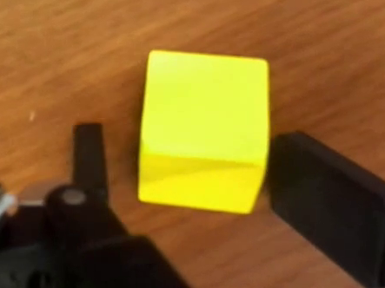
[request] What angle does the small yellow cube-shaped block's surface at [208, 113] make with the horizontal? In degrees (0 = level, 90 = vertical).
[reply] 36 degrees.
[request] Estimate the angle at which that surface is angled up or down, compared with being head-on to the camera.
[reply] Up by 24 degrees.
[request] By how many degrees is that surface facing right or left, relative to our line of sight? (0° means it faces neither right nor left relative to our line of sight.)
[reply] Right by 2 degrees.
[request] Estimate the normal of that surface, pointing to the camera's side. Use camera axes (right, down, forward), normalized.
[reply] x=0.01, y=-0.36, z=-0.93
